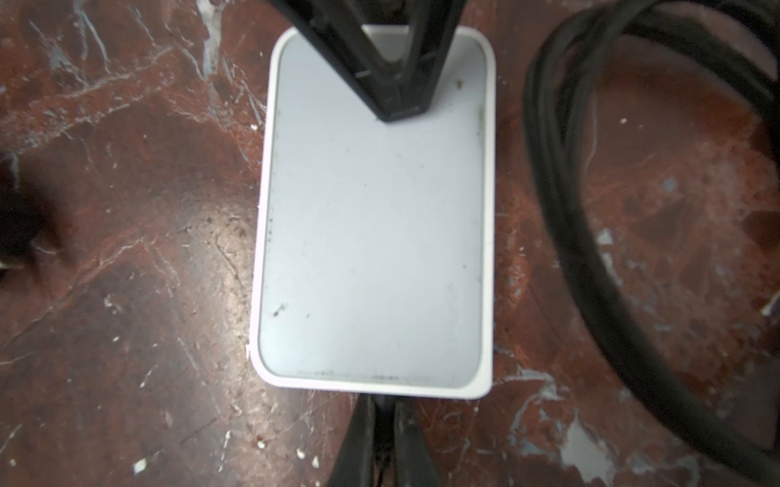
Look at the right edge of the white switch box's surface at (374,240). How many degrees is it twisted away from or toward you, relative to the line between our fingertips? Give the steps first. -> Normal (right, down, forward): x=-0.03, y=-0.11, z=-0.99
Line between the fingertips: x=1.00, y=0.00, z=0.04
Result: Toward me by 4°.
